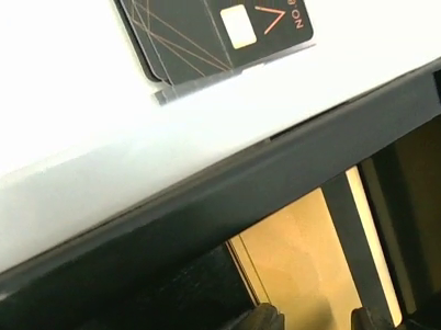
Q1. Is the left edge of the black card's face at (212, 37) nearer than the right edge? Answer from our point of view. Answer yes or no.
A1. yes

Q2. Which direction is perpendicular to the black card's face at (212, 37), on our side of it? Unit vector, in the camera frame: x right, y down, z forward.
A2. (0.31, -0.03, -0.95)

